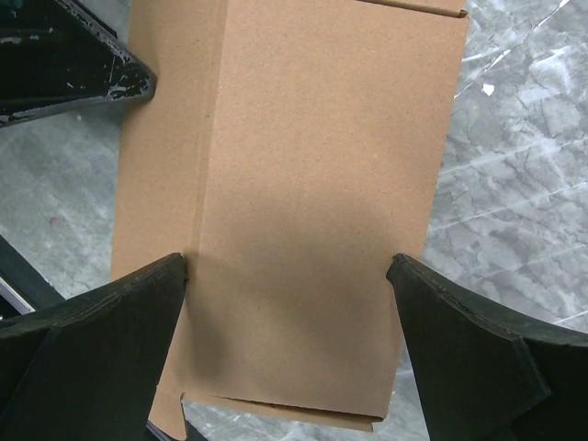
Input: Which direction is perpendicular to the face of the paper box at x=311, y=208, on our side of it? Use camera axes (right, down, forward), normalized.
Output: x=0.00, y=0.15, z=-0.99
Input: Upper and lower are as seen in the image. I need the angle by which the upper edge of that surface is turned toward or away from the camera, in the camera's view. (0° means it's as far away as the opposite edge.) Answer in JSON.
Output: {"direction": "toward", "degrees": 7}
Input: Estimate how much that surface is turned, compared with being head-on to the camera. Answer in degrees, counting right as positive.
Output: 3
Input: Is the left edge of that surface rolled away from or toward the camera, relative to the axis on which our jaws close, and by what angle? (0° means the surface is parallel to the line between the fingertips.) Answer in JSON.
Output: {"direction": "toward", "degrees": 2}
